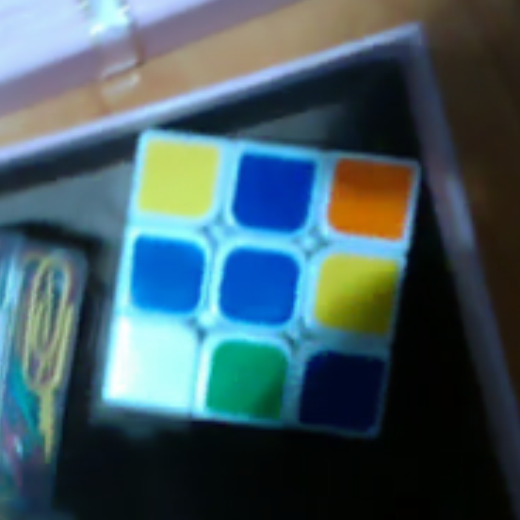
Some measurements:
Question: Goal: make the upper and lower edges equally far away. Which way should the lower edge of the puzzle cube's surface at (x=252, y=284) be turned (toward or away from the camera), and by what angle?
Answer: 0°

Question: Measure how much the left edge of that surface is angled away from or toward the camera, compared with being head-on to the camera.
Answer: 3° toward

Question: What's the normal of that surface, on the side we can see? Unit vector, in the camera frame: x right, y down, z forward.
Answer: (0.06, -0.03, -1.00)

